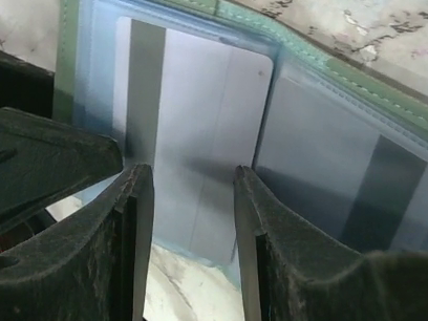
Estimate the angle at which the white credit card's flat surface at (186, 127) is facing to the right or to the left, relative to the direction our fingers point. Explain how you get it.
Normal (right, down, forward): (-0.39, 0.45, -0.80)
Fingers: (-0.01, -0.82, 0.57)
Result: 26° left

